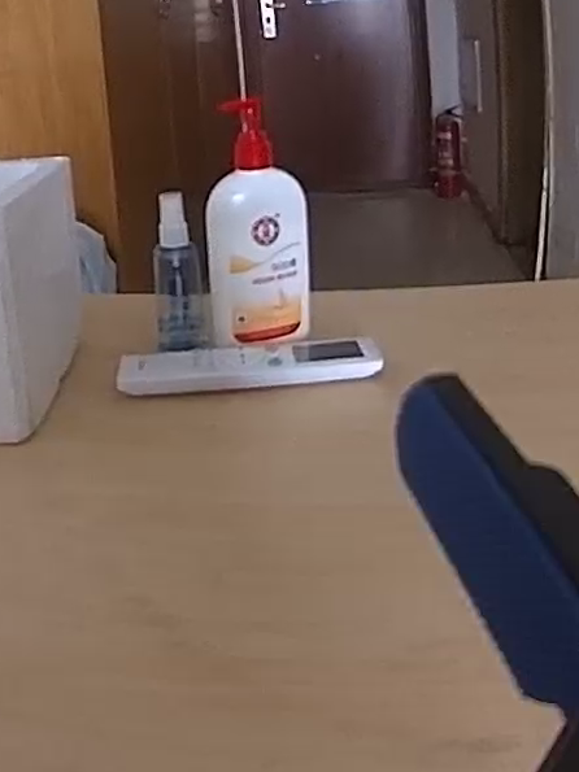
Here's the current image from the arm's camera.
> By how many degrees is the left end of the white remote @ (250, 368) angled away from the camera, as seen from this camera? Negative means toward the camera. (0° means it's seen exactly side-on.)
-3
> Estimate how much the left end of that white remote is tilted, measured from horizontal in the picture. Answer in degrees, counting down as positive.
5
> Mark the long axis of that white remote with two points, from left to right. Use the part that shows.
(117, 376) and (383, 354)
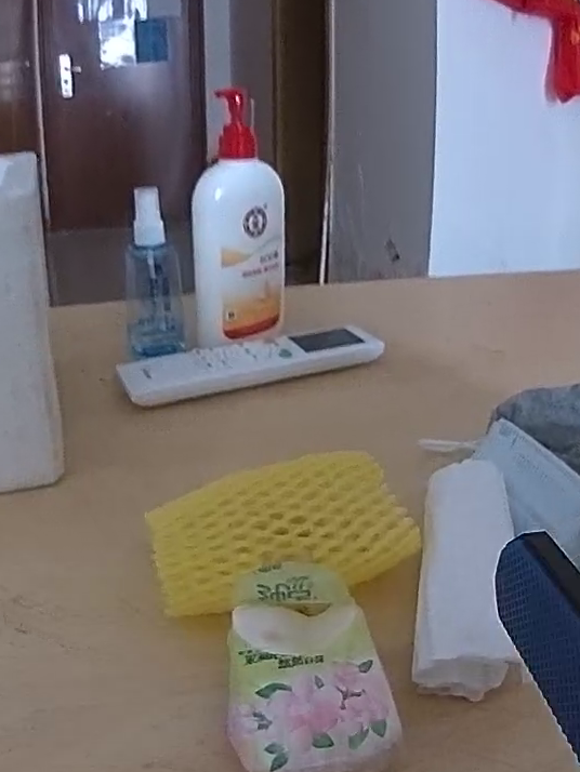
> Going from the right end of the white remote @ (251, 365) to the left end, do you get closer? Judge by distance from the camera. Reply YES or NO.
YES
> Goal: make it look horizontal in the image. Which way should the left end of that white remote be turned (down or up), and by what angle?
Turn it 11 deg up
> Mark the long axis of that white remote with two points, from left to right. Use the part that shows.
(120, 390) and (382, 338)
